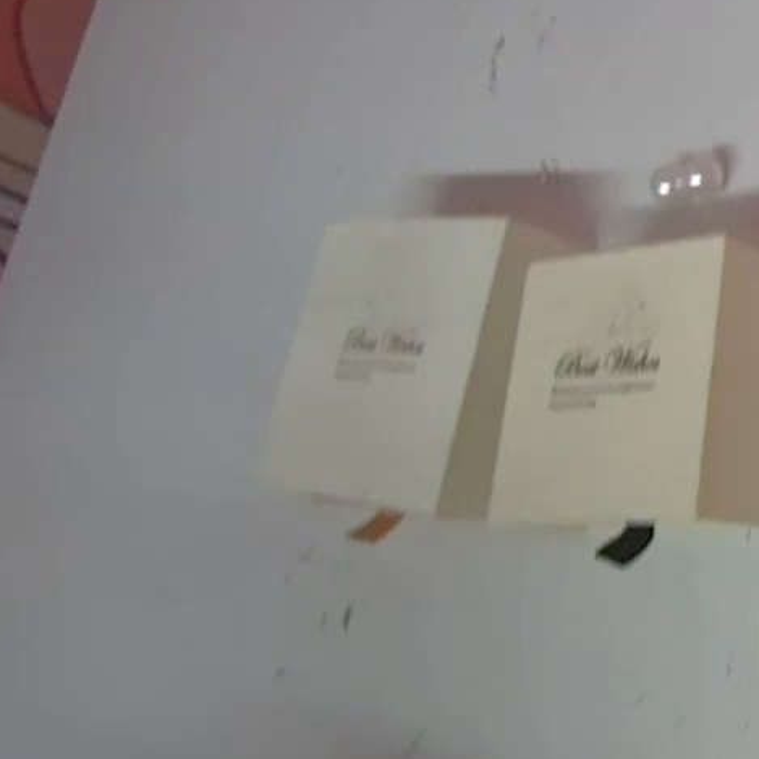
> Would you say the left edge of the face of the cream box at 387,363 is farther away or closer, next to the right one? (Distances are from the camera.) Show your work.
Normal (right, down, forward): [-0.81, -0.22, -0.54]
Result: farther away
